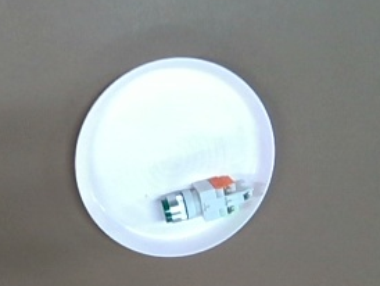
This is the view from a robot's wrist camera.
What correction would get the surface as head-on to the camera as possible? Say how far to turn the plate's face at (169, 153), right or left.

Turn it left by 10 degrees

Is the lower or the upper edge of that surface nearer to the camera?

Upper

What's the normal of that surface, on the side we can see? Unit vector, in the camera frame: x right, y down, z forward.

x=0.20, y=0.17, z=-0.96

